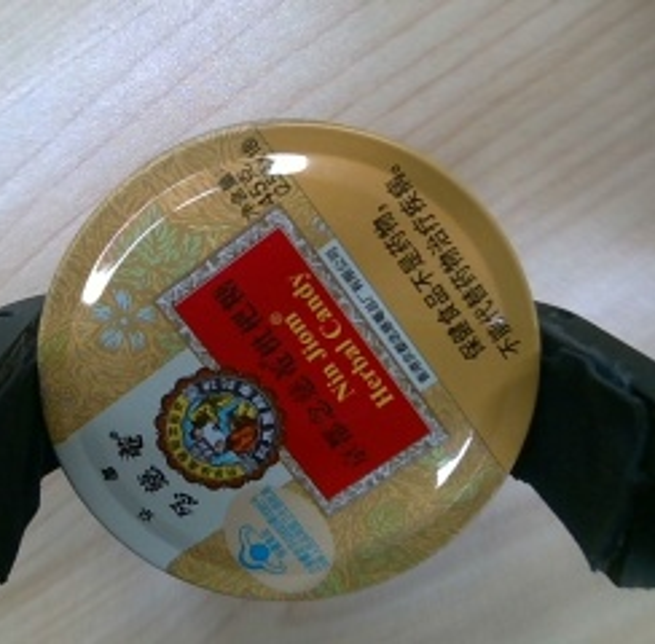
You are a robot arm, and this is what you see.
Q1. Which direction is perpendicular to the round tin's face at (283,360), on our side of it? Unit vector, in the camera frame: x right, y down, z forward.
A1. x=0.16, y=0.21, z=-0.96

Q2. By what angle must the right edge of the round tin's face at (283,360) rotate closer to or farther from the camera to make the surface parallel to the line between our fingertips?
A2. Turn it 1 deg farther from the camera

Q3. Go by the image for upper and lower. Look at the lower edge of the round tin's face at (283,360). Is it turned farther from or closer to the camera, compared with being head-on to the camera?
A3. Farther

